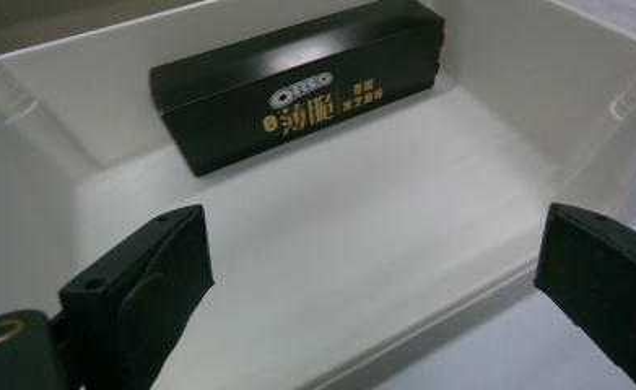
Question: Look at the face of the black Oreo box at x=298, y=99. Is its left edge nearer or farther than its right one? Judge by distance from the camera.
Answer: Nearer

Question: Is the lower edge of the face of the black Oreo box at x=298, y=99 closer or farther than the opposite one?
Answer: Farther

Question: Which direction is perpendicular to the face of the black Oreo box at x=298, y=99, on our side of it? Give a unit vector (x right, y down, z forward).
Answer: (0.40, 0.66, -0.64)

